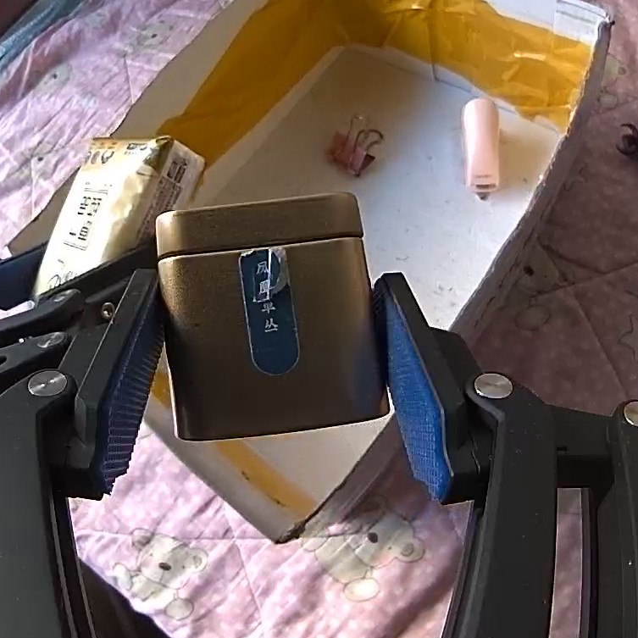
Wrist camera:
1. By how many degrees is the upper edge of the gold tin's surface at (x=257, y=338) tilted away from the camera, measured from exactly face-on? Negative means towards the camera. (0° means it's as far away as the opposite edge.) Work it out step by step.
Normal (right, down, forward): (0.08, 0.06, -1.00)
Result: -6
